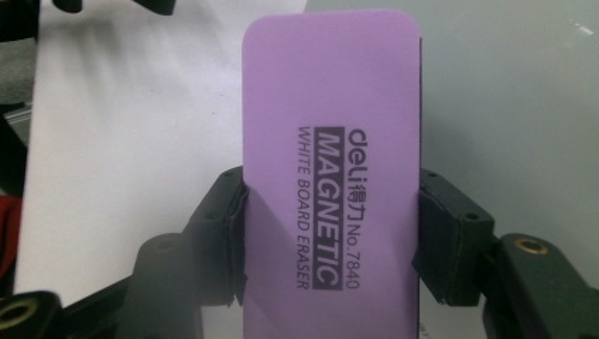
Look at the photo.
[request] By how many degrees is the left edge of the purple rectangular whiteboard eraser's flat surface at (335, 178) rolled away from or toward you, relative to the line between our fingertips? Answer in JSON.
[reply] {"direction": "away", "degrees": 7}
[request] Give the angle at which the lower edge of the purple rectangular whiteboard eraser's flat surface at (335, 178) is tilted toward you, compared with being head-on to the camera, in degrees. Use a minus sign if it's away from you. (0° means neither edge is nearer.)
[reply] -4
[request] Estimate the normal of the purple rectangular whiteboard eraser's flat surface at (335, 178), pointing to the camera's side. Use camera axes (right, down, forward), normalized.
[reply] [-0.12, 0.03, -0.99]
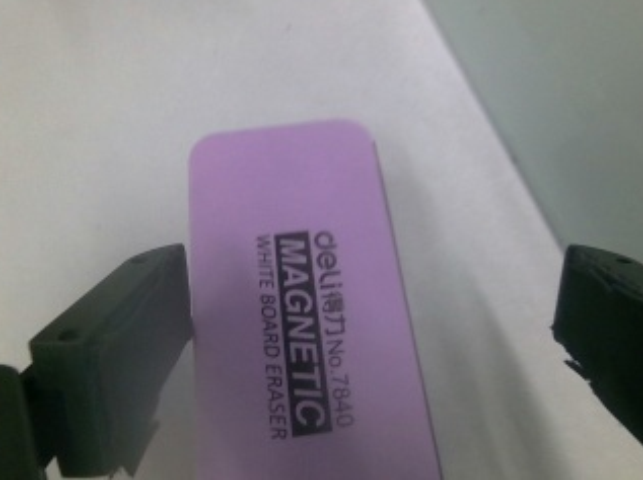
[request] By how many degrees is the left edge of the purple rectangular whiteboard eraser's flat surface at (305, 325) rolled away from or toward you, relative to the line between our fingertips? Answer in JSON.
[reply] {"direction": "away", "degrees": 3}
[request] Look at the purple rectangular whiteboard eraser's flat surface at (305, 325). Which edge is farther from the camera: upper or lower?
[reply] Upper.
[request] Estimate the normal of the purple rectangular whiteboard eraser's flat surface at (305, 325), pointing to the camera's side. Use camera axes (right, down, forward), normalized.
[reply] [-0.07, -0.36, -0.93]
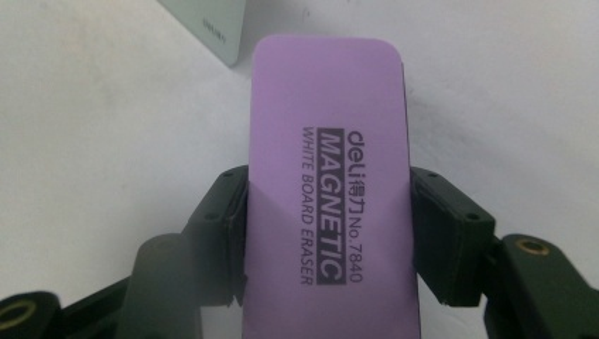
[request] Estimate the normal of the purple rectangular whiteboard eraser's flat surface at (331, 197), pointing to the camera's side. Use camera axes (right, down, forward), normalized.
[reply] [0.01, -0.16, -0.99]
